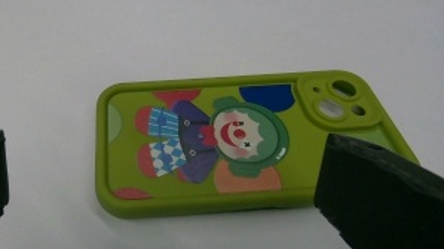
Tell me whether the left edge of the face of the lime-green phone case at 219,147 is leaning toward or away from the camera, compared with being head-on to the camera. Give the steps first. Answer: Normal (right, down, forward): (0.18, -0.55, -0.82)
Result: toward the camera
